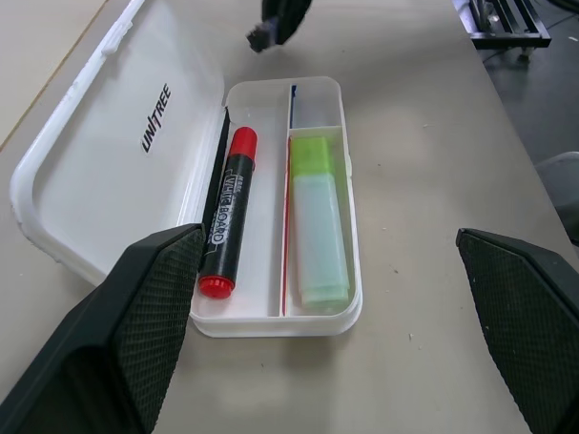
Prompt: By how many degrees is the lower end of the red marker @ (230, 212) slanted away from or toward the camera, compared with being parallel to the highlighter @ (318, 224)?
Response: Toward by 1 deg.

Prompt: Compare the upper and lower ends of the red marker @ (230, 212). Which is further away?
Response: Upper.

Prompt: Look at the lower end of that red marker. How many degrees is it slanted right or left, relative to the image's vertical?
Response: Left by 10 deg.

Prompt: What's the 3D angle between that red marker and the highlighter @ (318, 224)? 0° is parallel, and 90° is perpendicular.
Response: 6 deg.

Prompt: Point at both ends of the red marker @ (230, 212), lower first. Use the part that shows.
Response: (215, 299) and (246, 126)

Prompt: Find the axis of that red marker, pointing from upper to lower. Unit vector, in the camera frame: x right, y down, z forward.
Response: [-0.05, 0.81, -0.59]

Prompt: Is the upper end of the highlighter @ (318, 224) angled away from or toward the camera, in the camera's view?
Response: Away.

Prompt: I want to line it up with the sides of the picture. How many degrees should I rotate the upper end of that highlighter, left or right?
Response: Turn it right by 6 deg.

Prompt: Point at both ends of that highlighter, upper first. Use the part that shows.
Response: (308, 135) and (327, 314)

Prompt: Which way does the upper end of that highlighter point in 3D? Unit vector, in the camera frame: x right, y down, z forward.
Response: [-0.04, -0.83, 0.56]

